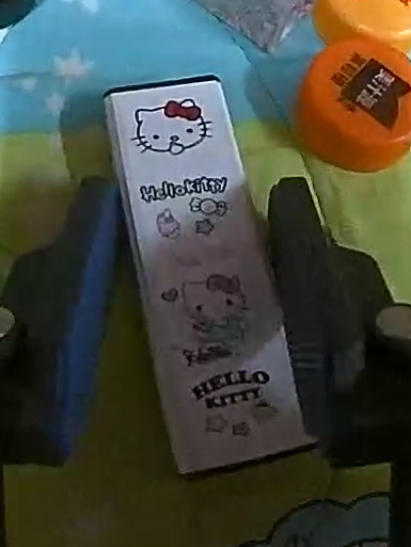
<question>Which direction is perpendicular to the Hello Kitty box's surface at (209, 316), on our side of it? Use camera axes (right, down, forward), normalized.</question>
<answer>[0.09, -0.23, -0.97]</answer>
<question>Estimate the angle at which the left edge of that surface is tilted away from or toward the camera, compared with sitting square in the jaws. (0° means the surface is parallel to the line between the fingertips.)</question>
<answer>4° toward the camera</answer>
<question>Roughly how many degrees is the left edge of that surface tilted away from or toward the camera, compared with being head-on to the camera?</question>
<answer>5° toward the camera</answer>
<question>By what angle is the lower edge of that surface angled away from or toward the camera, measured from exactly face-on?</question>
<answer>9° toward the camera</answer>
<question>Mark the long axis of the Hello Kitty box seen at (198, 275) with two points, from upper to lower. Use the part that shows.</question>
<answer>(158, 80) and (241, 467)</answer>
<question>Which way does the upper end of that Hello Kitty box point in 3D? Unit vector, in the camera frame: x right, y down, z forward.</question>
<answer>[-0.20, -0.96, 0.22]</answer>
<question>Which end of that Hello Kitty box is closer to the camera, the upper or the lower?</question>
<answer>The lower end</answer>
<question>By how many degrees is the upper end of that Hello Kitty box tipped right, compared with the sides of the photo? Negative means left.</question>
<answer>-12</answer>
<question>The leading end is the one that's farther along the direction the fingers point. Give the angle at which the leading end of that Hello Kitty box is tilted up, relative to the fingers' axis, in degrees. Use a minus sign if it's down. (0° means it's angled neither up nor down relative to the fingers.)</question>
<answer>40</answer>
